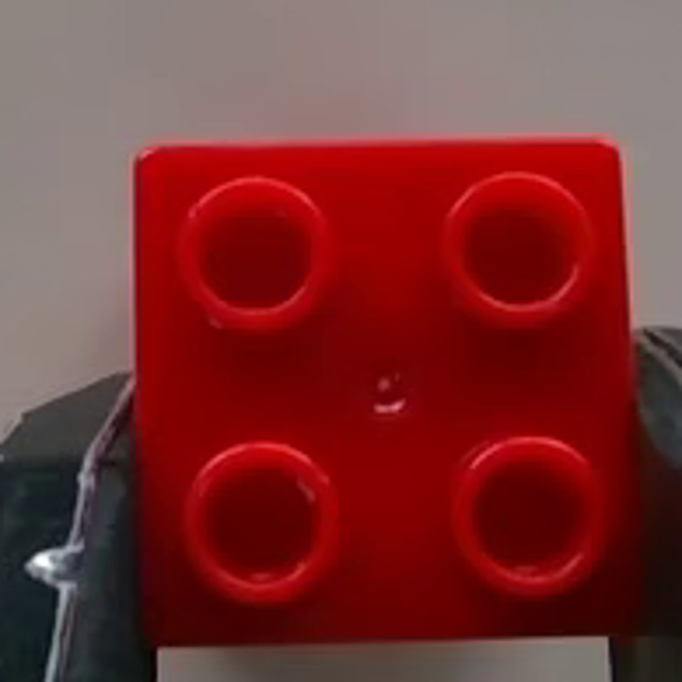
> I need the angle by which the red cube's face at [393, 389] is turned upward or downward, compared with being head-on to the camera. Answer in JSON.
{"direction": "none", "degrees": 0}
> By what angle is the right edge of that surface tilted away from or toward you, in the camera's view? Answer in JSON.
{"direction": "away", "degrees": 5}
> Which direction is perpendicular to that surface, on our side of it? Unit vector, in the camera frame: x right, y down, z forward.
(0.06, -0.03, -1.00)
